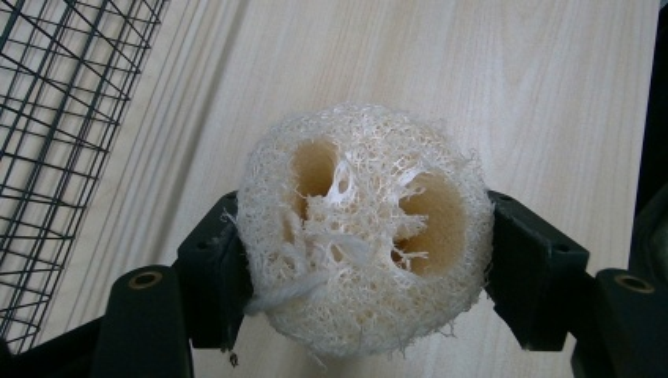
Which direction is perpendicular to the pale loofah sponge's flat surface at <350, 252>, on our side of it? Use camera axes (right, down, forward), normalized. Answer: x=0.13, y=-0.32, z=-0.94
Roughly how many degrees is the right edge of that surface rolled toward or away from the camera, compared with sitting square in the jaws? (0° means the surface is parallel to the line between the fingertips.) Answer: 8° away
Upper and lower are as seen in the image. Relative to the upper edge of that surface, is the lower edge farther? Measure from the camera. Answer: No
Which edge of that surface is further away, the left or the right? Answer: Right
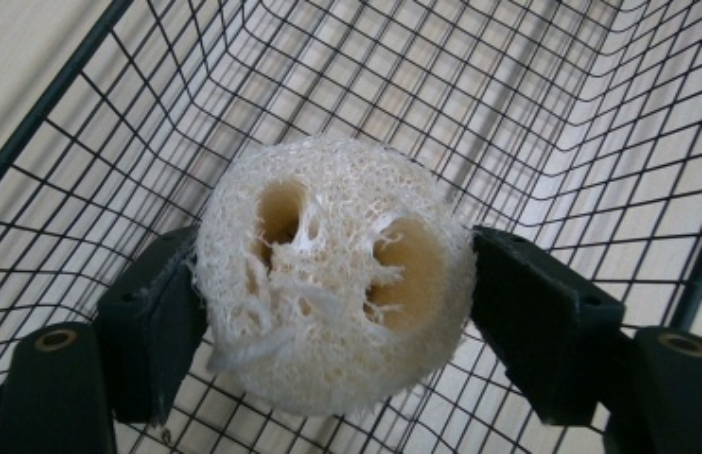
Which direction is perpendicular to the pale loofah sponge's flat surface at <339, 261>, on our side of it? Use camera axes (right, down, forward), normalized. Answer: x=0.29, y=-0.23, z=-0.93
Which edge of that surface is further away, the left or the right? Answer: Right
